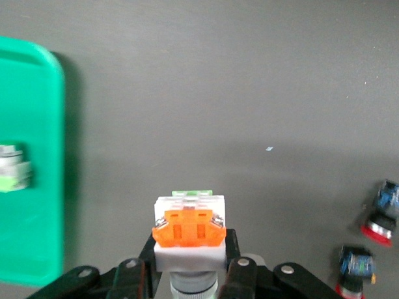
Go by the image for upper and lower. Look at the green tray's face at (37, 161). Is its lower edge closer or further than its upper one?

further

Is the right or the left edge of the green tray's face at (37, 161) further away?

left

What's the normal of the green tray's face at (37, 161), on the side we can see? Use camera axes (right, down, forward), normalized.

[-0.09, 0.23, -0.97]

